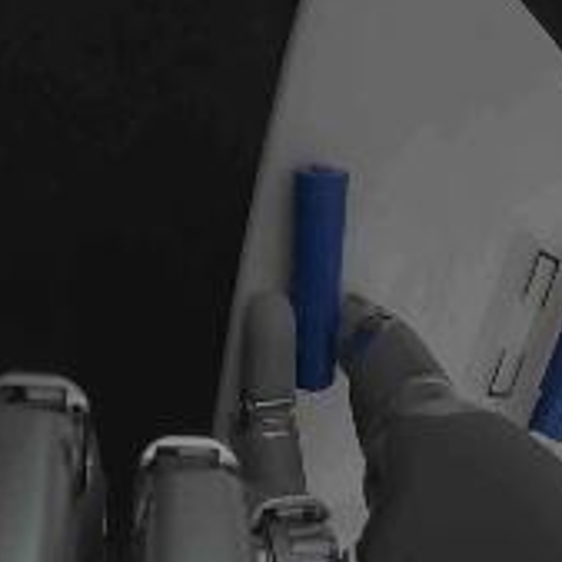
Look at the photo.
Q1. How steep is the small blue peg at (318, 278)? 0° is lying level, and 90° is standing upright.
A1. 3 degrees

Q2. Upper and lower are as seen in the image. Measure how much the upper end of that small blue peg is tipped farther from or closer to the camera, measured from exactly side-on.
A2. 25 degrees closer

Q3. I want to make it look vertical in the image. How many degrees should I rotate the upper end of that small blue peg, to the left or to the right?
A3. Turn it 1 degree left

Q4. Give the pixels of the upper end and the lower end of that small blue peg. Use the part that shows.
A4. (320, 164) and (316, 391)

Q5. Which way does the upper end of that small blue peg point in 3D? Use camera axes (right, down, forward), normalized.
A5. x=-0.03, y=-0.91, z=-0.40

